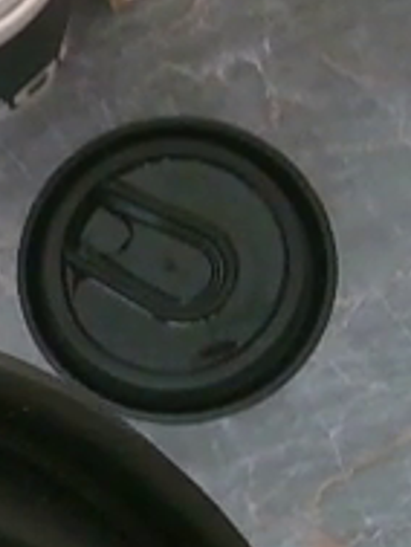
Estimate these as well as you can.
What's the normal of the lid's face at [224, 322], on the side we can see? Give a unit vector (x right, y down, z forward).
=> (0.00, -0.12, -0.99)
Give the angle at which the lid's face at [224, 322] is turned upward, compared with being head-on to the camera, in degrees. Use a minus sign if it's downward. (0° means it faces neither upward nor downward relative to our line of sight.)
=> 5
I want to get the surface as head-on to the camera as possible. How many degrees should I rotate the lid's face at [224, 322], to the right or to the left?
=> Turn it 1° to the left
